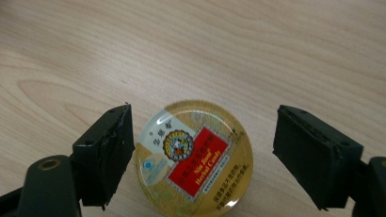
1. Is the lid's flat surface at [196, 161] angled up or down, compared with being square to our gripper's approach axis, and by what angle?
30° up
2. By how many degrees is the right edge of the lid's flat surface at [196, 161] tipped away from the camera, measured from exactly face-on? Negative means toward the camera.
7
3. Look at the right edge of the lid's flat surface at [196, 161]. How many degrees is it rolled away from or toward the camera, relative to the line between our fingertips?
4° away
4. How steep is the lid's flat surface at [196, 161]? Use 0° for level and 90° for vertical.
2°
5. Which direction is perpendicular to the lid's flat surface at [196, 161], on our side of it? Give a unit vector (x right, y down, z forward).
[0.11, -0.19, -0.97]
